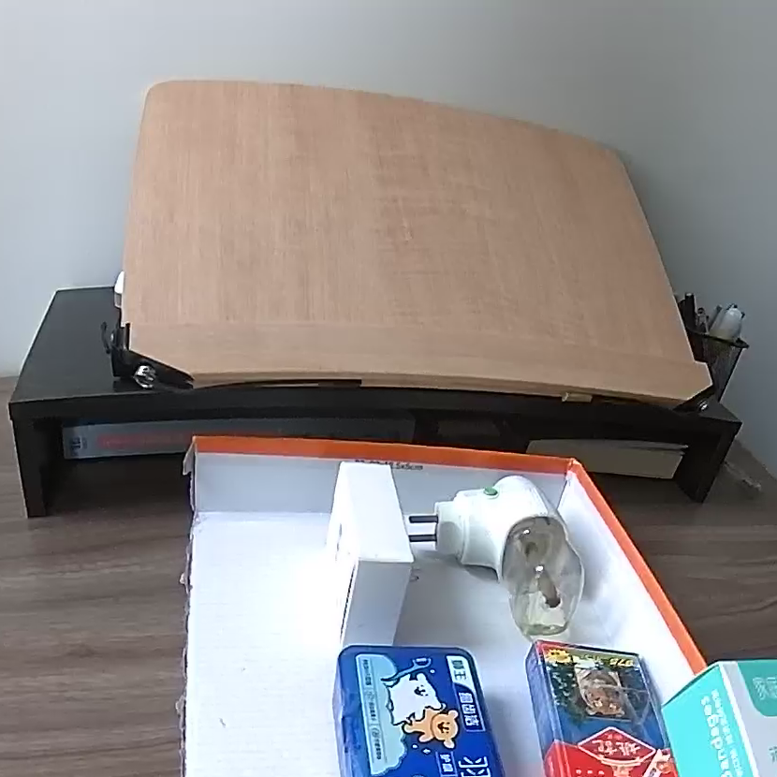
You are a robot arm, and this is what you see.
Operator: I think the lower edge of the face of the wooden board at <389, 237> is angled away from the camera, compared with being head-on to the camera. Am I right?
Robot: No
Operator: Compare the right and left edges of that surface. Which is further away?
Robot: Right
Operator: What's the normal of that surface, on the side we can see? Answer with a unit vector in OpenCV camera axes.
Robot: (0.29, -0.47, -0.83)
